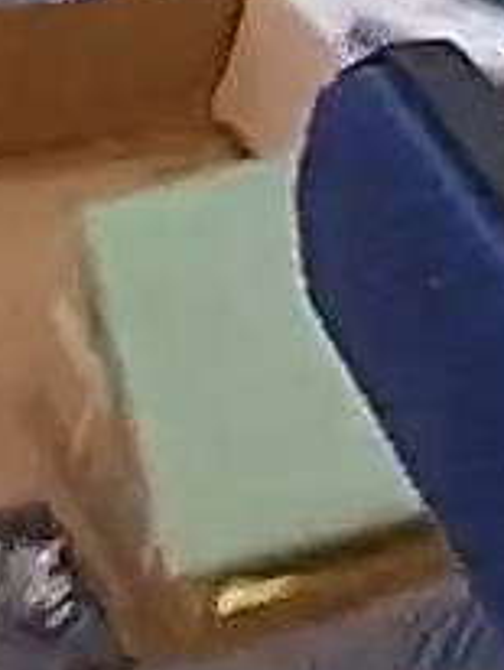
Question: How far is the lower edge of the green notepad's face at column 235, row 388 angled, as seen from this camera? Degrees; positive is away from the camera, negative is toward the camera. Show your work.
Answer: Normal (right, down, forward): (-0.04, -0.65, -0.76)
Result: -39

